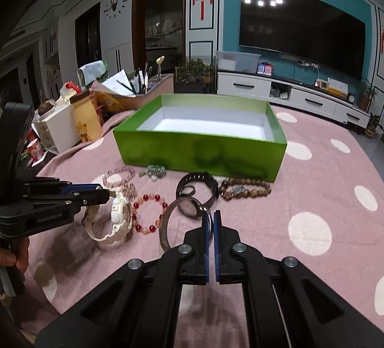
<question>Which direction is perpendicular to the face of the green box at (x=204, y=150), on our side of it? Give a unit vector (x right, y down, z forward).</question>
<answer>(-0.25, 0.67, -0.70)</answer>
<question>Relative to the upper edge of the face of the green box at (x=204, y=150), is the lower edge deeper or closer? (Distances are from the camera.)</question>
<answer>Deeper.</answer>
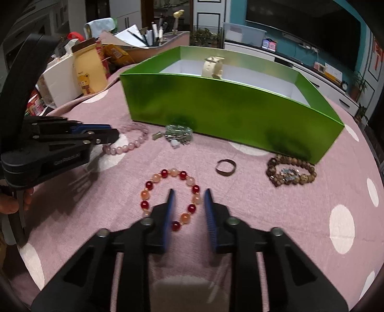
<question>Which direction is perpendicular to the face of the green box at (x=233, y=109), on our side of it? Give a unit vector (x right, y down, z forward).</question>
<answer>(-0.30, 0.74, -0.60)</answer>
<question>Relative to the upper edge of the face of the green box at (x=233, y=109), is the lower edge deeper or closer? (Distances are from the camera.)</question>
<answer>Deeper.</answer>
